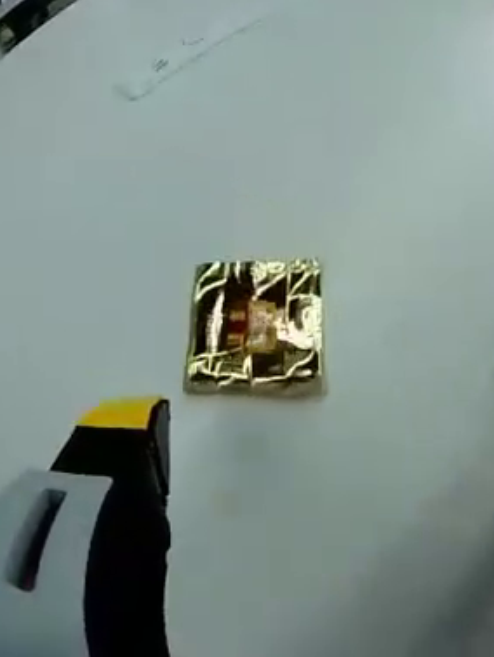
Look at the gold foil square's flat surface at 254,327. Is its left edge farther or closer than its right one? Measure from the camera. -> Farther.
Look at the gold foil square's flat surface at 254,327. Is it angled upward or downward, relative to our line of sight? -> Up.
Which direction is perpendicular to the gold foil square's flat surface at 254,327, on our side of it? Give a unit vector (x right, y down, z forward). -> [-0.29, -0.29, -0.91]
